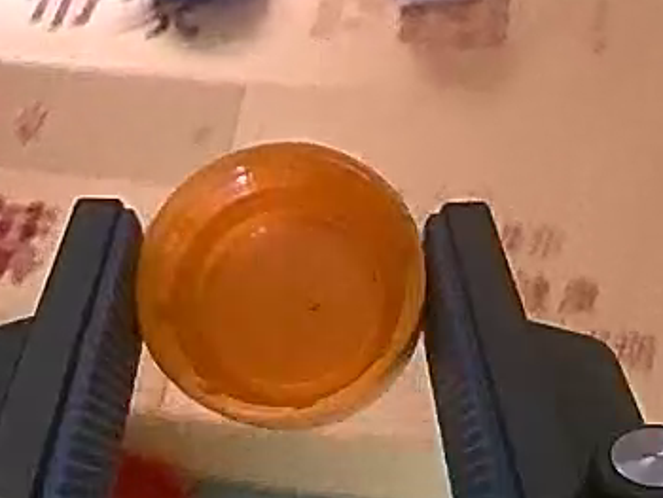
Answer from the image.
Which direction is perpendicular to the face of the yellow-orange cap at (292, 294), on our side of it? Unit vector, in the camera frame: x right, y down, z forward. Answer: x=-0.13, y=-0.09, z=-0.99
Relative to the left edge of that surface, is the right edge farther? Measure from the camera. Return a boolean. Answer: False
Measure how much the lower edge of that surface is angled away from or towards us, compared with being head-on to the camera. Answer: Towards by 3°
